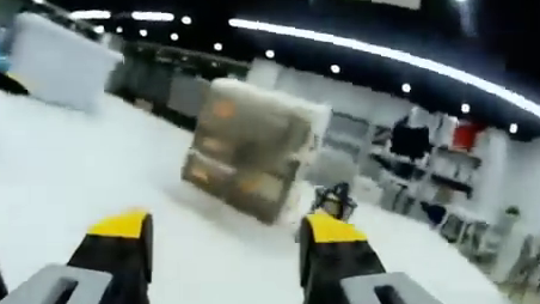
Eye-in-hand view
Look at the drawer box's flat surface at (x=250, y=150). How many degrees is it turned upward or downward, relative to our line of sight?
Up by 1°.
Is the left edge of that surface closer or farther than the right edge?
Farther.
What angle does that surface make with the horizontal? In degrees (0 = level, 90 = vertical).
88°.
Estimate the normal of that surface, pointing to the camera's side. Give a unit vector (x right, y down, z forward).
x=-0.29, y=0.00, z=-0.96
